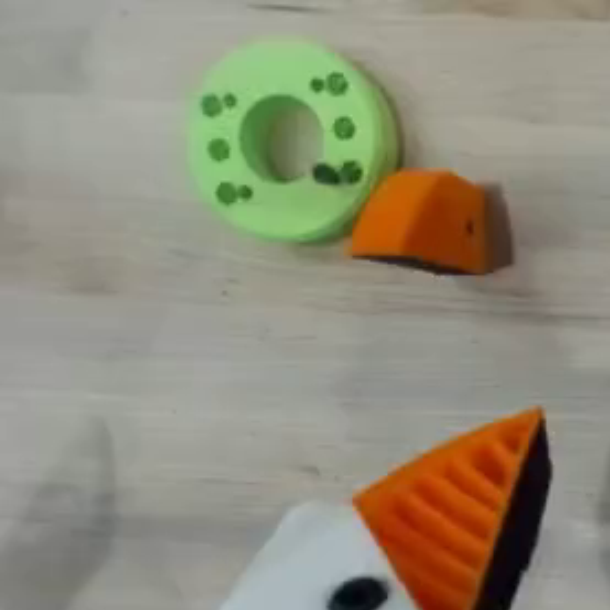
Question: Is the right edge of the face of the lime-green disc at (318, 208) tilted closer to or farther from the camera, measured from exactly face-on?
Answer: Closer.

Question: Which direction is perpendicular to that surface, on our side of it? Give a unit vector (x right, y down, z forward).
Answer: x=-0.51, y=-0.03, z=-0.86

